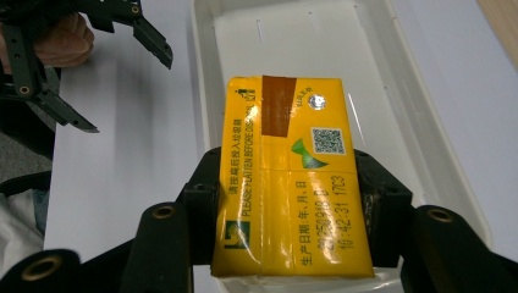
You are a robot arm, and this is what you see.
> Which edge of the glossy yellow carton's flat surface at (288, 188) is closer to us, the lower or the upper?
The lower edge
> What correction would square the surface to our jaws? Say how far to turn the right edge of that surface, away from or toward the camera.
Turn it 1° away from the camera
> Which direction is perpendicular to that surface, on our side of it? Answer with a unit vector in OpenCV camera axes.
[-0.01, -0.42, -0.91]
